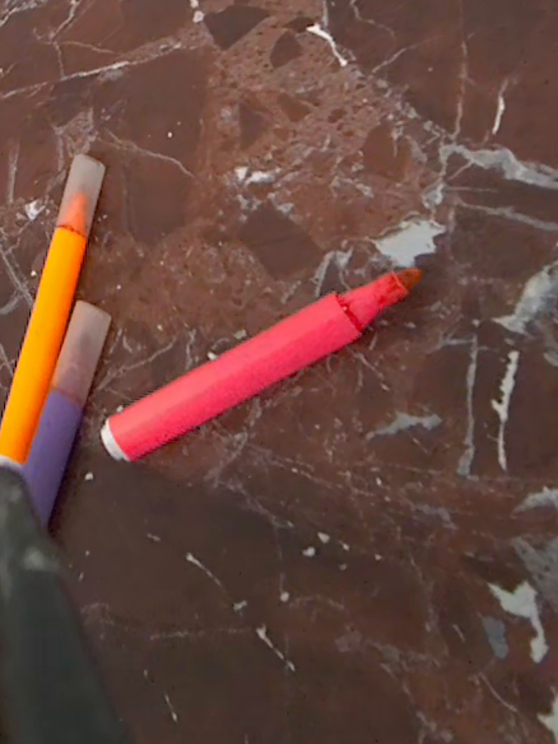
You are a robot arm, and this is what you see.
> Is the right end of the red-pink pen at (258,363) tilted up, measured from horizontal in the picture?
yes
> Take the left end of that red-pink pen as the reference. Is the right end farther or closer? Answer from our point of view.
closer
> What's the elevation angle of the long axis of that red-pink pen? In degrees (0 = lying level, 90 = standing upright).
1 degree
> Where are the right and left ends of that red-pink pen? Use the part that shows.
(421,273) and (105,448)
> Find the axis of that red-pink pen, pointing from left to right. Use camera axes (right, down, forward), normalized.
(0.85, -0.48, -0.20)
